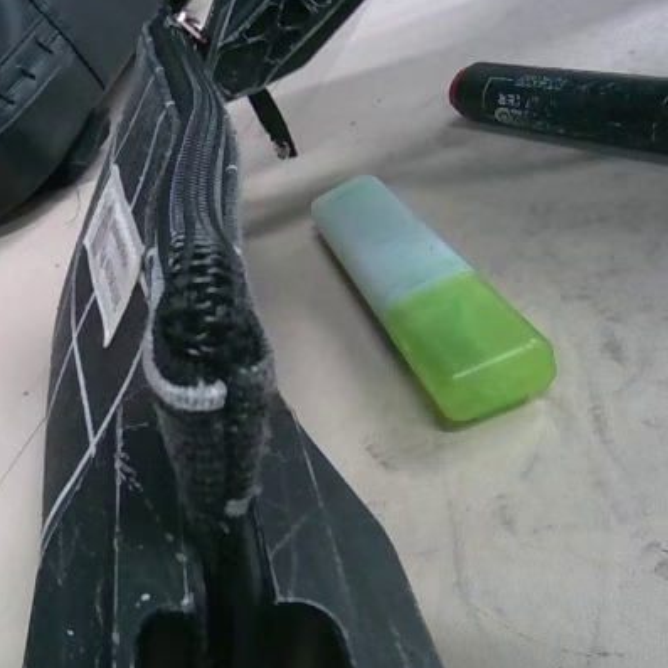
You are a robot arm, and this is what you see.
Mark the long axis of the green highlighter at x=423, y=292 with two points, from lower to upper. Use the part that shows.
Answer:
x=515, y=407 and x=336, y=183
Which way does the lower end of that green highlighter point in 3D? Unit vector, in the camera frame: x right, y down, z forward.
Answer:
x=0.28, y=0.54, z=-0.79
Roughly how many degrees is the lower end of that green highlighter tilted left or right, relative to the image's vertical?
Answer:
Right by 39°
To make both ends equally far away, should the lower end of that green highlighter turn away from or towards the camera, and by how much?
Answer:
Turn it away from the camera by 54°
